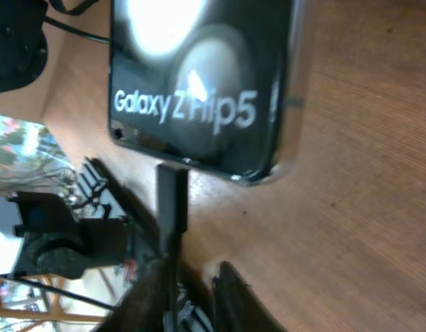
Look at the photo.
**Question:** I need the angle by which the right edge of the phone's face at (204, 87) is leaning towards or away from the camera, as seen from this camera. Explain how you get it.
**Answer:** Normal (right, down, forward): x=-0.67, y=0.04, z=-0.74
Result: towards the camera by 45°

